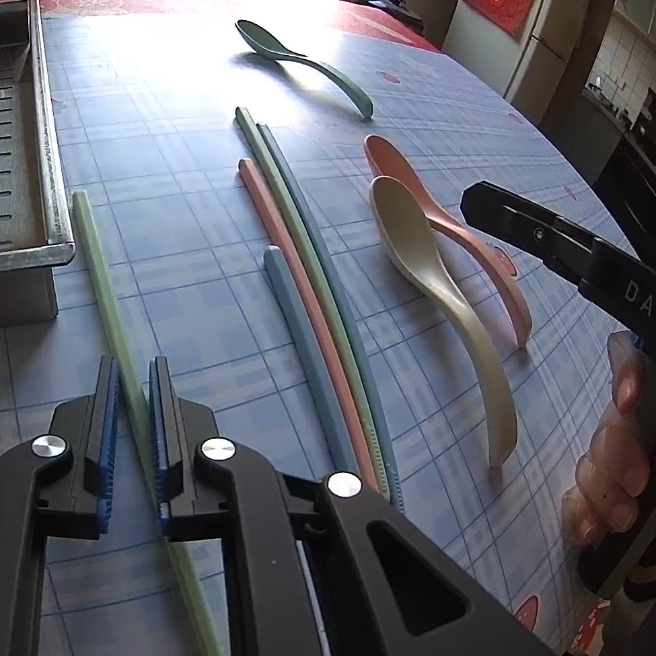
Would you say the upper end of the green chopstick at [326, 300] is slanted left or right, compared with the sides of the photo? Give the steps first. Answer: Ends: upper [236, 107]; lower [386, 501]
Result: Left
